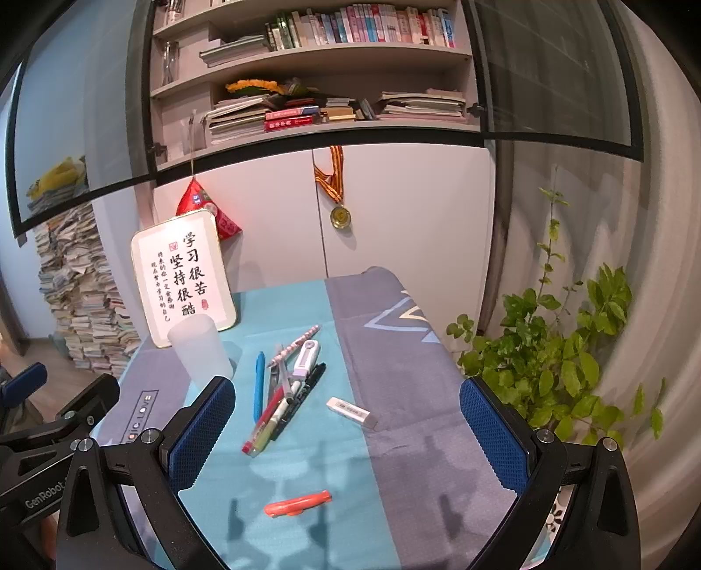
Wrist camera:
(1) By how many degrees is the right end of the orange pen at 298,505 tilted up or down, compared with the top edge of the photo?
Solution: 14 degrees up
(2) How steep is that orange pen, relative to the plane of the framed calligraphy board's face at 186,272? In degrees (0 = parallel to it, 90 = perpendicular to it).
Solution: 2 degrees
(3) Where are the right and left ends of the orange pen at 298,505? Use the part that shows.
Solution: 331,495 and 264,512
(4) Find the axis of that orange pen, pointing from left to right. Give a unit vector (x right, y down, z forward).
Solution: x=0.93, y=-0.21, z=0.31
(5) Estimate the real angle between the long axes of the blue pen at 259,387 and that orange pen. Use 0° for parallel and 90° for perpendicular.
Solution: 80 degrees
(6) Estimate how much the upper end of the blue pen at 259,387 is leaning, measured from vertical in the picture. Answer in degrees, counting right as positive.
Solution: 3
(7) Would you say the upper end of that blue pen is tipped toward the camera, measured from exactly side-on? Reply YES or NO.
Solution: NO
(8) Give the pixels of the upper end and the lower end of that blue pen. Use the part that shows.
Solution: 261,351 and 258,424
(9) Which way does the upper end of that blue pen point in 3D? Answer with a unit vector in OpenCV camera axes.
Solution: x=-0.20, y=-0.47, z=0.86
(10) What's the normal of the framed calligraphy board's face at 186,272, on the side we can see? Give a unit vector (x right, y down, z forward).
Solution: x=0.35, y=-0.03, z=-0.94
